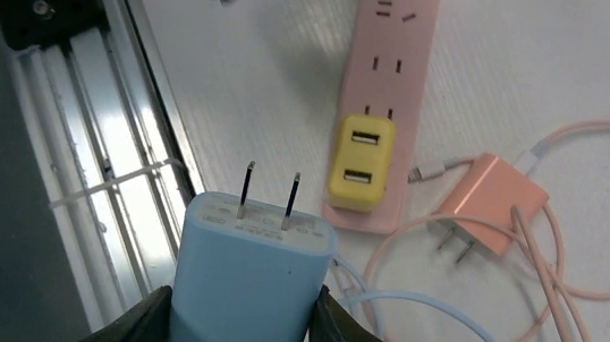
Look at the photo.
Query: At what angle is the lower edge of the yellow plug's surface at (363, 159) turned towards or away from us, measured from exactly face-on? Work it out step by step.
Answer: Normal (right, down, forward): (-0.03, -0.18, -0.98)
Result: 12 degrees towards us.
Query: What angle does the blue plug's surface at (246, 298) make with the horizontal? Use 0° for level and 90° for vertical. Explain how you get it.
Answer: Normal (right, down, forward): (0.01, 0.19, -0.98)
Up: (-0.02, -0.20, -0.98)
Result: 22 degrees.
